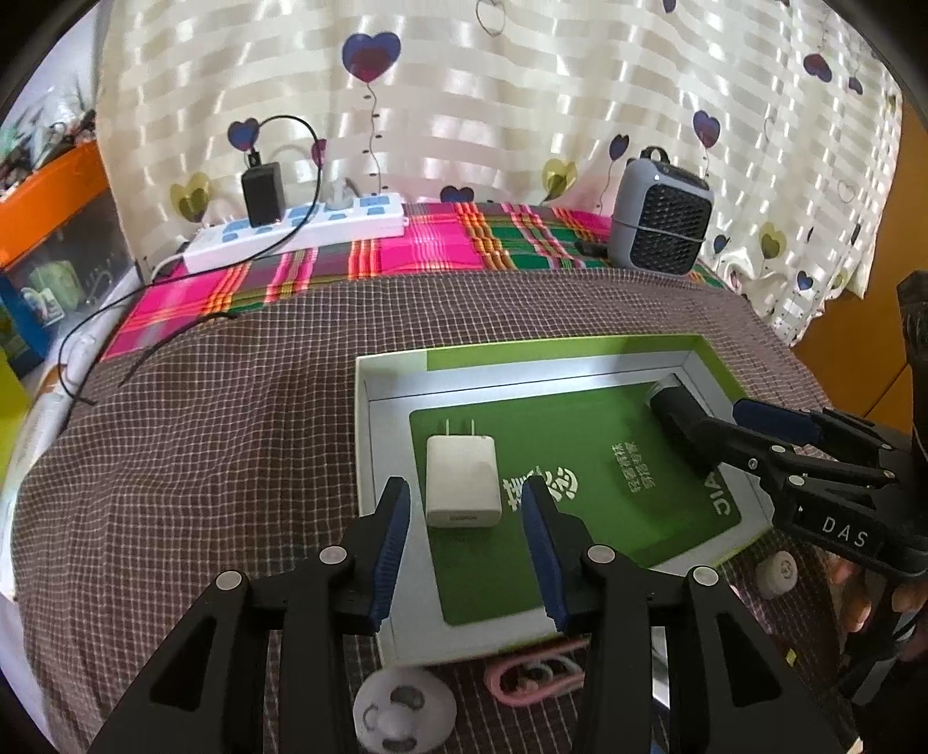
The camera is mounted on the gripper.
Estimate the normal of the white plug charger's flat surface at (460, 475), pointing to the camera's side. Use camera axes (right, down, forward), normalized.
[0.09, -0.68, -0.72]

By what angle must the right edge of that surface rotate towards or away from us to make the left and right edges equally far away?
Turn it towards us by 6°

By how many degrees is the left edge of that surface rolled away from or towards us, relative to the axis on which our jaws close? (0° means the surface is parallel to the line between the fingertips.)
Towards us by 4°

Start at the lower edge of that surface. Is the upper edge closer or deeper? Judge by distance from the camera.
Deeper

